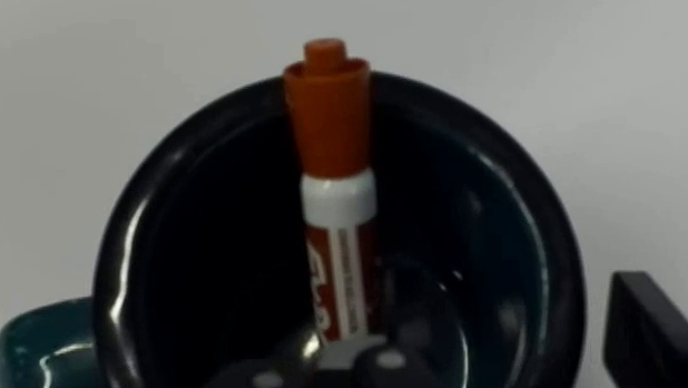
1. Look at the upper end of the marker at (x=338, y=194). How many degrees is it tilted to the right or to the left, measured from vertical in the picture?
4 deg left
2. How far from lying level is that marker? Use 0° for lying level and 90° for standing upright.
46 deg
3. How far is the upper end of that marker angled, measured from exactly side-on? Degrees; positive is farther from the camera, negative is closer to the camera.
-23
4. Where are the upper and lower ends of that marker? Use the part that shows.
(x=327, y=38) and (x=349, y=347)
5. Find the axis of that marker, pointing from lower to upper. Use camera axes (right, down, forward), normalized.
(-0.06, -0.92, -0.38)
